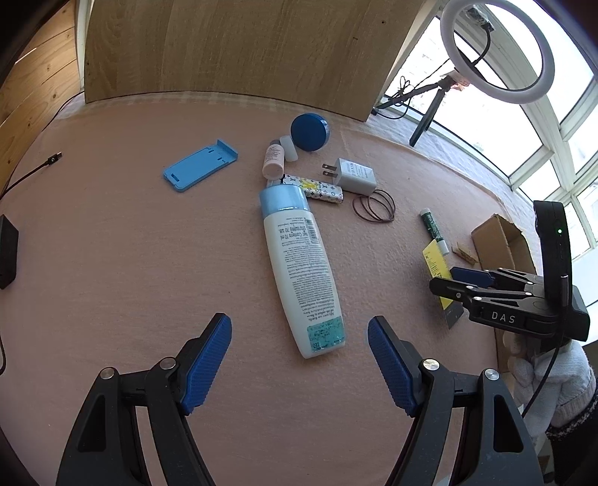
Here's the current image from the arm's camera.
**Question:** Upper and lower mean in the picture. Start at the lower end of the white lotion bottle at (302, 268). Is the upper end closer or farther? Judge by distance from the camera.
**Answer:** farther

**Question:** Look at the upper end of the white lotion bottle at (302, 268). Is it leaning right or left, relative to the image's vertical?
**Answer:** left

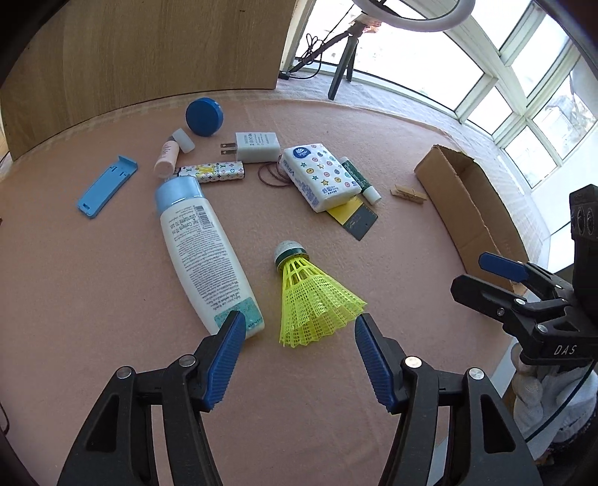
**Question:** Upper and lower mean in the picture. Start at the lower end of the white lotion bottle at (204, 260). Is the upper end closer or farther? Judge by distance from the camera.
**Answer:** farther

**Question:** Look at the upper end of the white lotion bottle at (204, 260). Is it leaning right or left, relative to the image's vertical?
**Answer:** left

